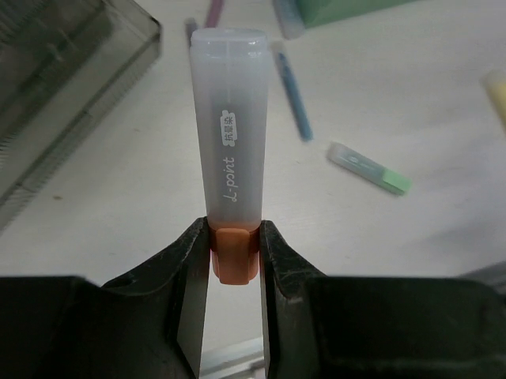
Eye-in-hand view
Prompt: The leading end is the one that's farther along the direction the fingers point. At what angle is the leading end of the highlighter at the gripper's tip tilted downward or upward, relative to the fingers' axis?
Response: 74° upward

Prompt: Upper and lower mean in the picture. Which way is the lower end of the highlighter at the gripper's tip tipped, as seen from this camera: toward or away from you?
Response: away from me

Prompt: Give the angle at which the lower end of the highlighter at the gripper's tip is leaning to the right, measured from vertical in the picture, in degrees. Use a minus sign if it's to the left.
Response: 2

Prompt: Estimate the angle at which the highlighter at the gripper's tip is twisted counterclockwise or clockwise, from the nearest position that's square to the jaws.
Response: 0°

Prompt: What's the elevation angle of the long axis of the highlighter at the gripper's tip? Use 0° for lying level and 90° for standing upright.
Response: 30°

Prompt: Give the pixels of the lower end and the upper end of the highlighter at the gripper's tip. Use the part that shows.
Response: (238, 284) and (228, 28)

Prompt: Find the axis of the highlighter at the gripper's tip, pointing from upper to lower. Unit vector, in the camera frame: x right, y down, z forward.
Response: (0.00, 0.83, 0.56)

